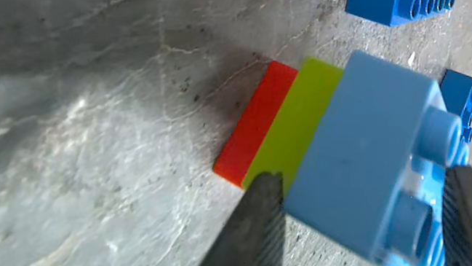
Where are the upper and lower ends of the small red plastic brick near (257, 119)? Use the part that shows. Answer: (285, 63) and (226, 179)
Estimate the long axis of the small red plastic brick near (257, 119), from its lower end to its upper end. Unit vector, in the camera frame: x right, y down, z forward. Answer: [0.48, -0.87, 0.11]
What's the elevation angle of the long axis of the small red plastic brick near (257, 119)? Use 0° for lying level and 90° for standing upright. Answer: 1 degree
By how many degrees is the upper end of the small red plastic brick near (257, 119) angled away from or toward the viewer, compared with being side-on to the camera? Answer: Away by 8 degrees
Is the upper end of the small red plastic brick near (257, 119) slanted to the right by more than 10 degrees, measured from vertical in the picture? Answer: Yes
